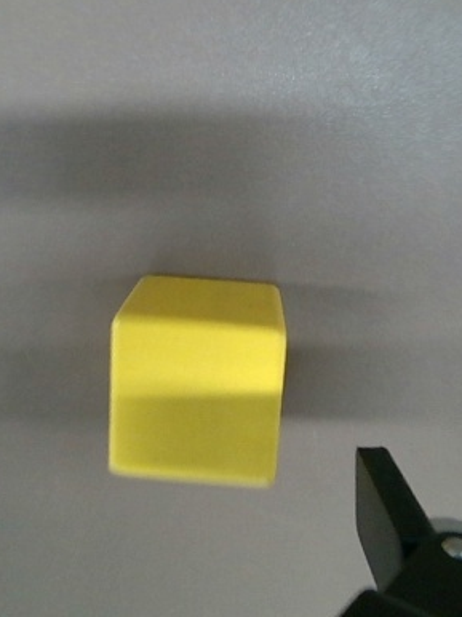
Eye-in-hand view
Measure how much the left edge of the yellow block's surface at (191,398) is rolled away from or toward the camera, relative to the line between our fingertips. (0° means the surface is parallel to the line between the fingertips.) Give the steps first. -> Normal (right, down, forward): (-0.05, 0.26, -0.97)
Line between the fingertips: (1.00, -0.02, 0.03)
Result: 5° away
